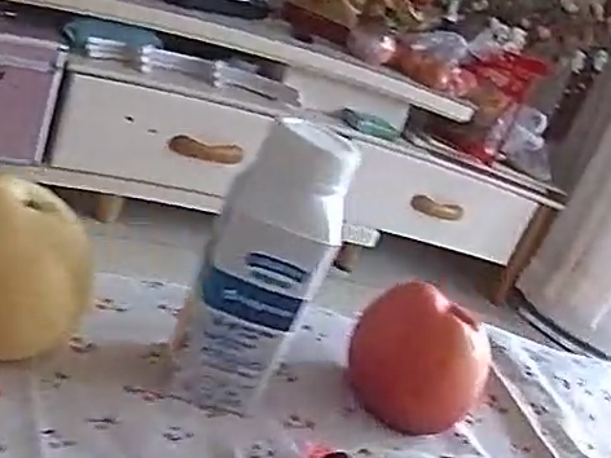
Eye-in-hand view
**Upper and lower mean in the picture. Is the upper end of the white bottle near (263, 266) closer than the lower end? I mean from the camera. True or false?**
true

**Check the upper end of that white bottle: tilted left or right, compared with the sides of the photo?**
right

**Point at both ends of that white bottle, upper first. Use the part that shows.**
(321, 124) and (202, 408)

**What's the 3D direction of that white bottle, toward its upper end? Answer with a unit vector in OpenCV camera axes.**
(0.39, -0.89, -0.24)

